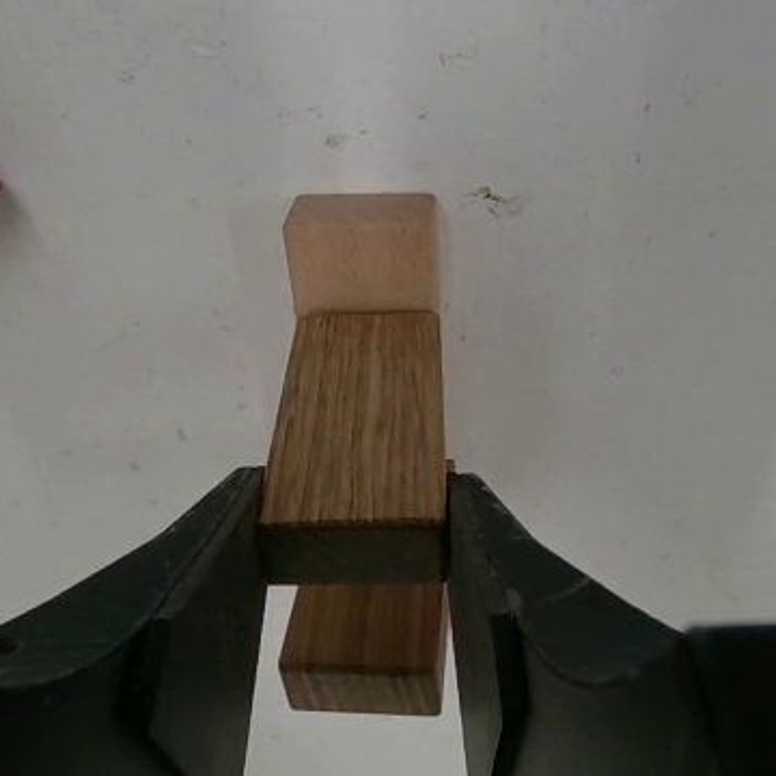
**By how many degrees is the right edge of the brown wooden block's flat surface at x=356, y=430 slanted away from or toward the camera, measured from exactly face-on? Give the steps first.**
Normal (right, down, forward): x=-0.05, y=-0.79, z=-0.61
Result: 6 deg toward

